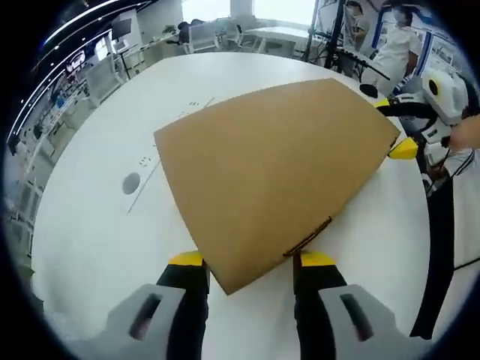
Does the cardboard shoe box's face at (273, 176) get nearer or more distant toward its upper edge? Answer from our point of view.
More distant.
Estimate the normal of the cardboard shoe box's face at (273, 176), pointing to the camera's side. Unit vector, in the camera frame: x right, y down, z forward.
(-0.02, -0.48, -0.88)
